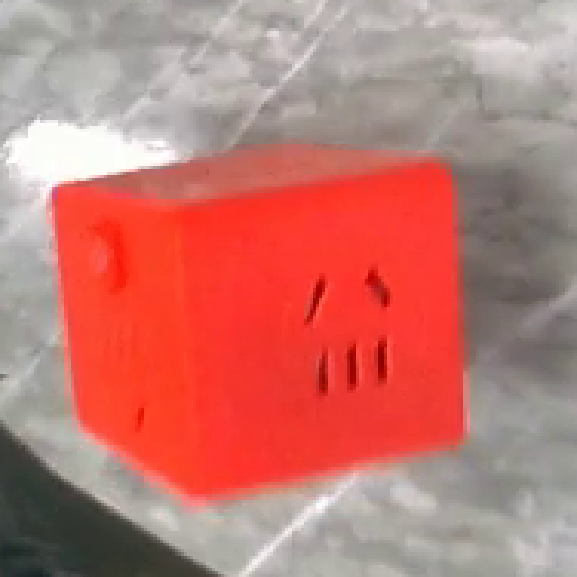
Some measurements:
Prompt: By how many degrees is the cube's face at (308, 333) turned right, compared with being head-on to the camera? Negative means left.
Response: 31

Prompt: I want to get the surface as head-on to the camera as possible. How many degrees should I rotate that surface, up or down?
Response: Turn it up by 12 degrees.

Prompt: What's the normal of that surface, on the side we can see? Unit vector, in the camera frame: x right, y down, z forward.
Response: [0.49, 0.14, -0.86]

